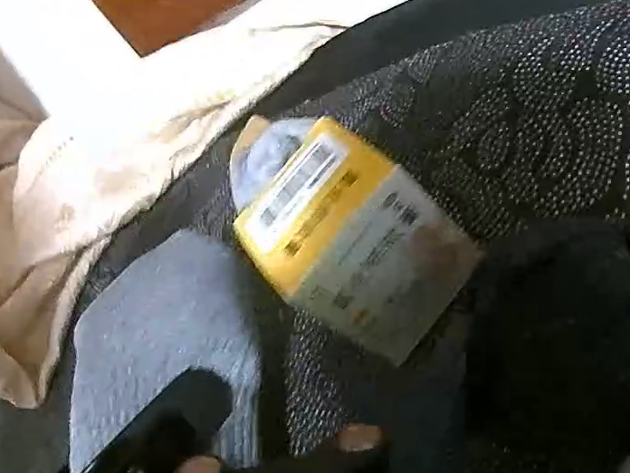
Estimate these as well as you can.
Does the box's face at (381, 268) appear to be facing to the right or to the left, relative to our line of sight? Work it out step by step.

Normal (right, down, forward): [0.38, 0.44, -0.81]
Result: To the right.

